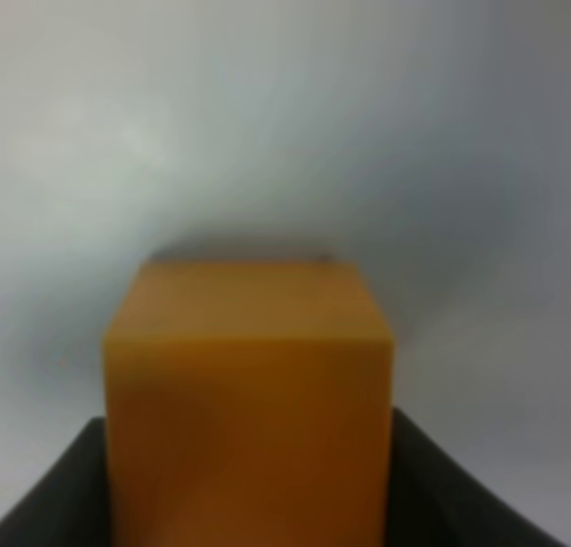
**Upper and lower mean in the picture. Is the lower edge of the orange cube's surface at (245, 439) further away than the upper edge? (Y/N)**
Y

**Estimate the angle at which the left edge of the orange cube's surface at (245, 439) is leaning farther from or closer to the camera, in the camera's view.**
closer to the camera by 3°

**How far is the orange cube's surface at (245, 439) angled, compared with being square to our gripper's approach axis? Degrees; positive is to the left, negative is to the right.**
2

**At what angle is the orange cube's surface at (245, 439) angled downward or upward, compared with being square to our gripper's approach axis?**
upward by 6°

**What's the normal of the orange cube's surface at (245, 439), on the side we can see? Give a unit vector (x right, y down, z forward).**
(0.10, 0.28, -0.95)

